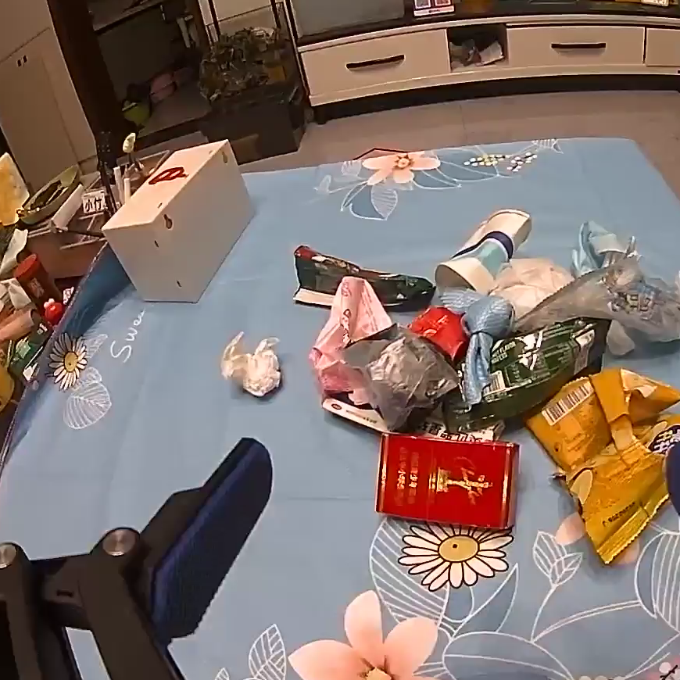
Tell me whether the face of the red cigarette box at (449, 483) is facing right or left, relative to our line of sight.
left

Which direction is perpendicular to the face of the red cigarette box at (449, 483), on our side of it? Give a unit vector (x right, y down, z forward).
(-0.43, -0.18, -0.88)

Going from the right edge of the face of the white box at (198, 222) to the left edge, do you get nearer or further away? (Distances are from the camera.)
nearer

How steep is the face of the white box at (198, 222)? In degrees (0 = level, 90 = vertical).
89°

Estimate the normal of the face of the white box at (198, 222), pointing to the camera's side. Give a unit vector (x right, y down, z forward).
(0.91, 0.03, -0.40)

